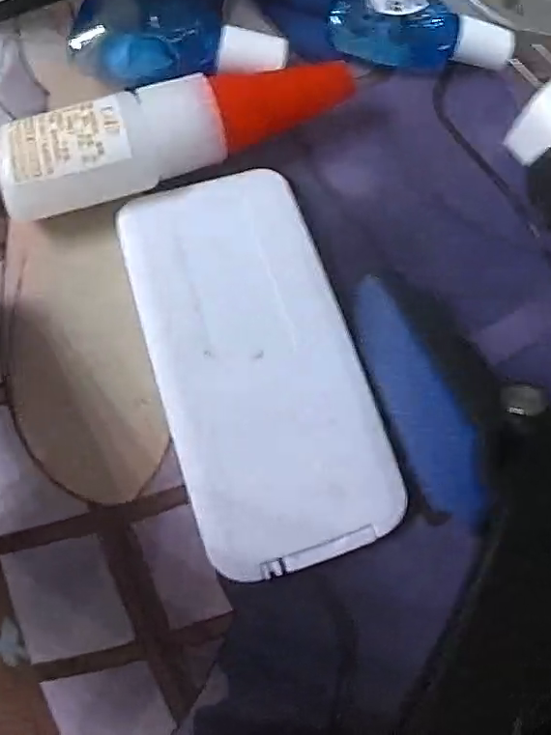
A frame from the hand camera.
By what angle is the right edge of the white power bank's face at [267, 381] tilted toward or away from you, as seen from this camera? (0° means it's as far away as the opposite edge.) 7 degrees away
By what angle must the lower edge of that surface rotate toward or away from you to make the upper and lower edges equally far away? Turn it 11 degrees away from me
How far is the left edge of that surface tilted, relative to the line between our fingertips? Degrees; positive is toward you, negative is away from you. -2
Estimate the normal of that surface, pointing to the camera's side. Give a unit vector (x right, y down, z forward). [0.14, -0.21, -0.97]
